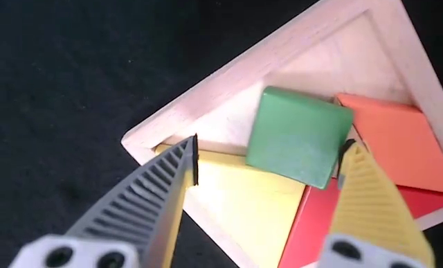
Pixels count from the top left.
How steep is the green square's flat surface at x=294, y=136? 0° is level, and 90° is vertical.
9°
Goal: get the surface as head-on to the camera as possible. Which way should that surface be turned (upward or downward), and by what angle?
turn it up by 26°
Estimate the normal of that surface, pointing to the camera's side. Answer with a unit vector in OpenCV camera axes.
(-0.16, 0.43, -0.89)
